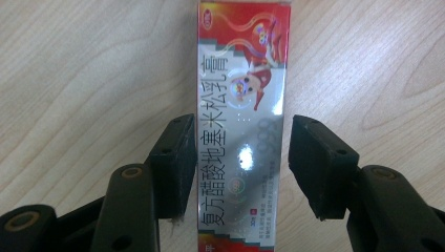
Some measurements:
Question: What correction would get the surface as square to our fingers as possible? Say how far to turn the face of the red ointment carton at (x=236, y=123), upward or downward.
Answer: turn it 6° down

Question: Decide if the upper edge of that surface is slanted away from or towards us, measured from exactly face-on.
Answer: towards

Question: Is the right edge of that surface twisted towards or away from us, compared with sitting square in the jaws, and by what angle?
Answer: 0°

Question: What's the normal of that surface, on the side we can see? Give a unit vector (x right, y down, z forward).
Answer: [0.01, 0.19, -0.98]

